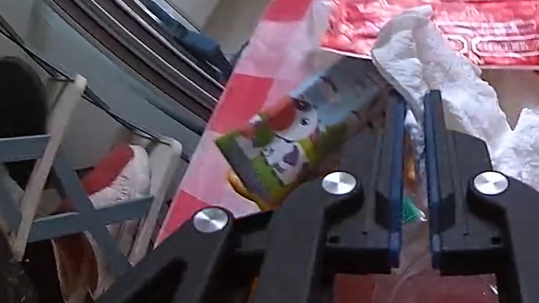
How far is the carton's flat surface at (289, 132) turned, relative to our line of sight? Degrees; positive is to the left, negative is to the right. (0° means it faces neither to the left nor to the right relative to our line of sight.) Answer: 18
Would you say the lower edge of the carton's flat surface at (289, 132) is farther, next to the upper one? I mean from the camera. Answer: no
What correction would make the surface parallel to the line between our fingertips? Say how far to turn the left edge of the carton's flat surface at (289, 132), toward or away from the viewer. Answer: turn it toward the viewer by 1 degree
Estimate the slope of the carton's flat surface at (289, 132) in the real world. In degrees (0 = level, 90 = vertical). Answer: 28 degrees
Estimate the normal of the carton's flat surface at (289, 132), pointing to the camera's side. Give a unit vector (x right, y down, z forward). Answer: (-0.34, -0.18, -0.92)
